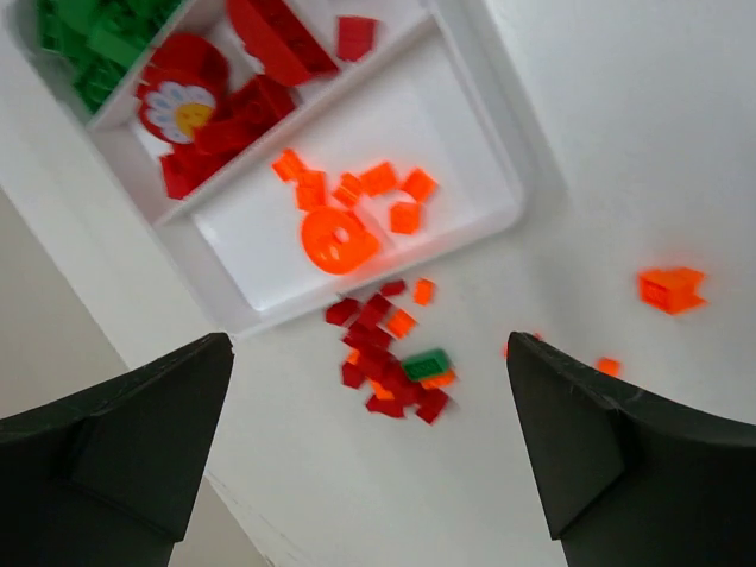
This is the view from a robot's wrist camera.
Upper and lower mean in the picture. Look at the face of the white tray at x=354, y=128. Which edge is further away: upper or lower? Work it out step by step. Normal (right, down, forward): x=-0.45, y=0.45, z=-0.78
Result: lower
